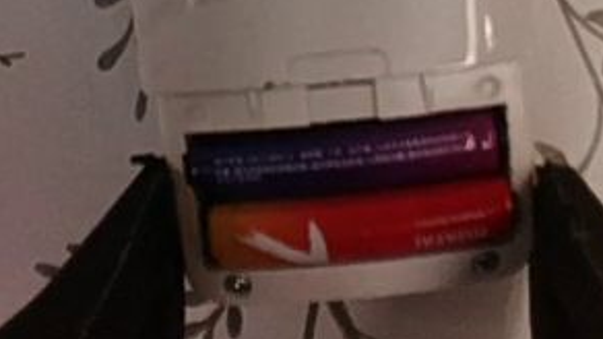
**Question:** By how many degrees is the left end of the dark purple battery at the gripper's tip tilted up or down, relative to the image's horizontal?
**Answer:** 7° down

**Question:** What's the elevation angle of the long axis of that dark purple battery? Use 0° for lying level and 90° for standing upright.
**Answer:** 5°

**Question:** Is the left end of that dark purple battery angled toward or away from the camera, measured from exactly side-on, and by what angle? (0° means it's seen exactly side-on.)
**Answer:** 1° away

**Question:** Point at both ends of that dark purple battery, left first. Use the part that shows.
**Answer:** (186, 173) and (505, 137)

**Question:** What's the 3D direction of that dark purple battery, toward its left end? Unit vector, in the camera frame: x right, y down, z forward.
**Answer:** x=-0.99, y=0.10, z=0.08

